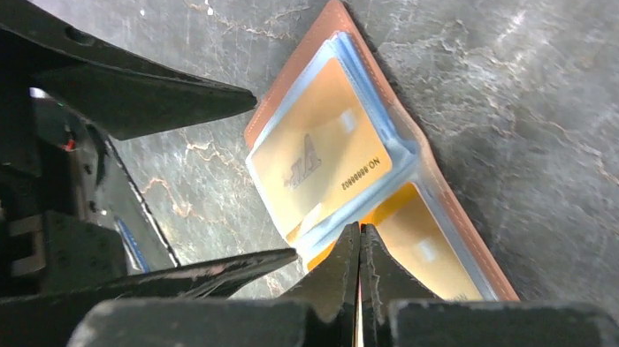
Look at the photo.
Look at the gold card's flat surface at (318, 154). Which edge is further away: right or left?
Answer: The left edge.
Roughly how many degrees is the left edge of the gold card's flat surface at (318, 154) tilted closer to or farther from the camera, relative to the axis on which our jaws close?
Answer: Farther from the camera by 44 degrees.
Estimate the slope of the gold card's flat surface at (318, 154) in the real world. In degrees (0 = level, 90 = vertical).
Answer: 5 degrees.
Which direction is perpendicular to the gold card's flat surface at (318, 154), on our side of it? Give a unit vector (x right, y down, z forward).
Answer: (-0.79, 0.07, -0.61)
